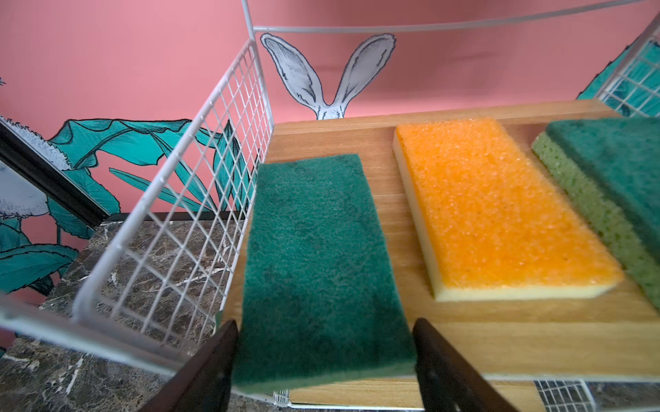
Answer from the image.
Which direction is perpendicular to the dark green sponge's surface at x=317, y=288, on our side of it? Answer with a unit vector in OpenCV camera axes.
[-0.07, -0.62, -0.78]
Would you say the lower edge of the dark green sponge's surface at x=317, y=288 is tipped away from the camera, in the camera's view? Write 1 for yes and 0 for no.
0
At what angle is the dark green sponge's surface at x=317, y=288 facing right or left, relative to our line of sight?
7 degrees left
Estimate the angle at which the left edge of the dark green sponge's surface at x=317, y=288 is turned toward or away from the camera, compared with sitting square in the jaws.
6 degrees away from the camera
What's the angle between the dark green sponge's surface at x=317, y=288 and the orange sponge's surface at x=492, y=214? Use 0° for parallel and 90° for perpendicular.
2 degrees
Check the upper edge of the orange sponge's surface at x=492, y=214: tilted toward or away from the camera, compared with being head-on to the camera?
away from the camera
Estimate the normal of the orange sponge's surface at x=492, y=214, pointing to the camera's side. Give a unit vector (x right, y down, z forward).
[-0.10, -0.63, -0.77]
